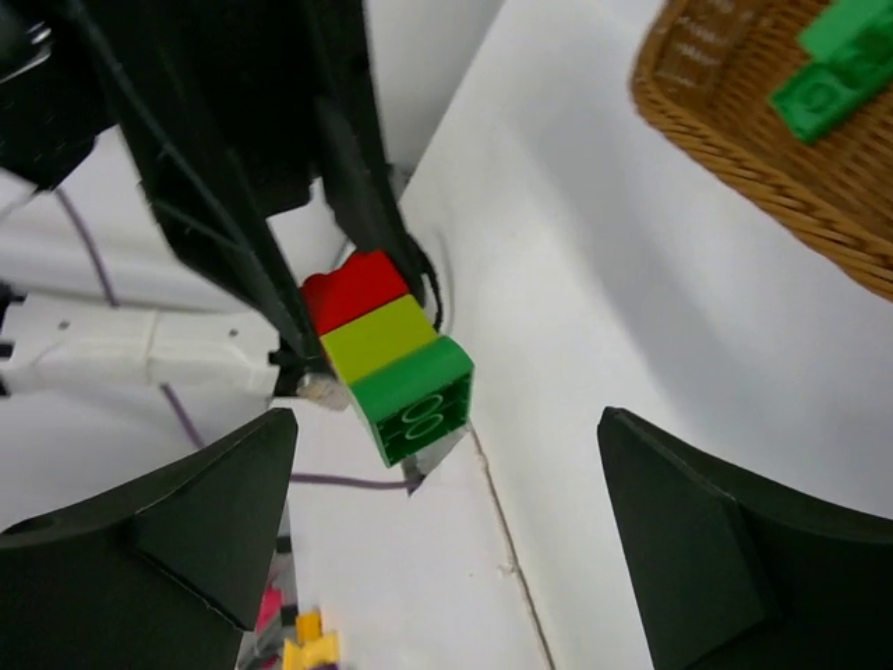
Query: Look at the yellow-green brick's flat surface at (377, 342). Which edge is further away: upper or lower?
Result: Upper
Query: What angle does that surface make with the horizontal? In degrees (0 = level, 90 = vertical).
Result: 58°
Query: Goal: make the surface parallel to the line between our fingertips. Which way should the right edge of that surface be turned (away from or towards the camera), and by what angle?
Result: 0°
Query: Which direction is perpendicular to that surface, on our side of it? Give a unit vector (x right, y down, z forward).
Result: (-0.01, -0.49, -0.87)
